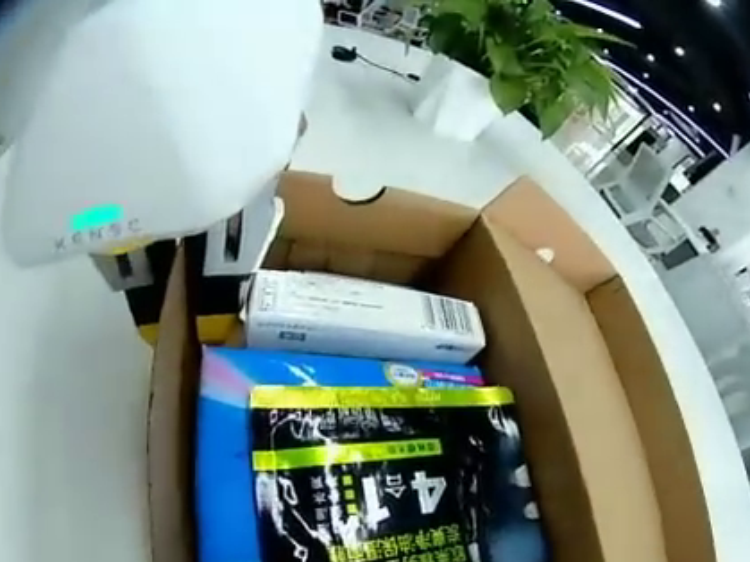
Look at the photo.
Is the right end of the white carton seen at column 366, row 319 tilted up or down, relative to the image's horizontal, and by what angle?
8 degrees down
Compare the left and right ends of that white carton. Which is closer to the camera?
The left end
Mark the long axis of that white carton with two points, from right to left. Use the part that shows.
column 485, row 338 and column 246, row 307
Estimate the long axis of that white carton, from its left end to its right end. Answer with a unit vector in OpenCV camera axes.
[0.95, 0.17, 0.25]
